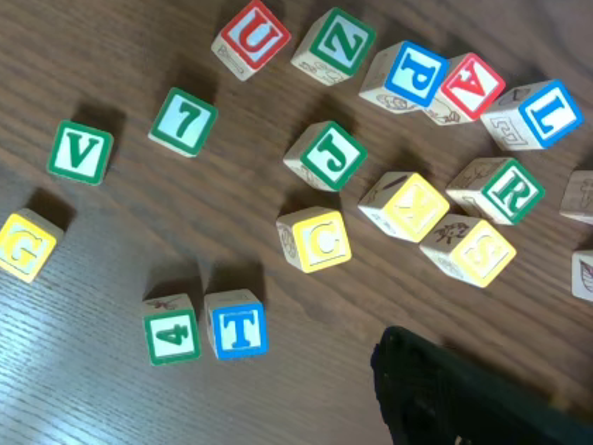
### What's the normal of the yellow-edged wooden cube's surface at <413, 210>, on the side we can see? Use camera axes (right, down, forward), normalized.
[0.31, 0.13, -0.94]

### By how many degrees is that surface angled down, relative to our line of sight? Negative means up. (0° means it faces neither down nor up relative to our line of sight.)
7

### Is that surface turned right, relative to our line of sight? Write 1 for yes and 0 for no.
1

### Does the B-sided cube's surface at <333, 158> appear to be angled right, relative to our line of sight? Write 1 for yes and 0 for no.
1

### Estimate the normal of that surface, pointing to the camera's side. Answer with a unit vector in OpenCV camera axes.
[0.32, 0.12, -0.94]

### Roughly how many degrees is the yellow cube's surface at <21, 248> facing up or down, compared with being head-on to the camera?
down by 11 deg

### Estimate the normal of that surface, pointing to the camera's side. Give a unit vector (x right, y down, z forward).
[0.33, 0.13, -0.93]

